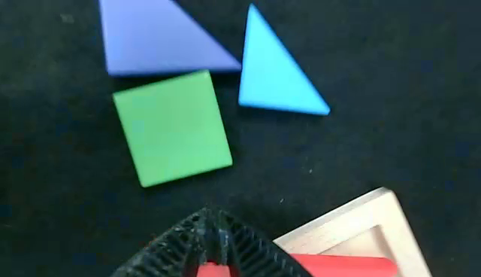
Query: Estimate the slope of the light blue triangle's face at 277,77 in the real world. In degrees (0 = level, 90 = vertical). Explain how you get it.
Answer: Normal (right, down, forward): [0.18, -0.02, -0.98]
Up: [0.08, 0.05, -1.00]
Result: 7 degrees.
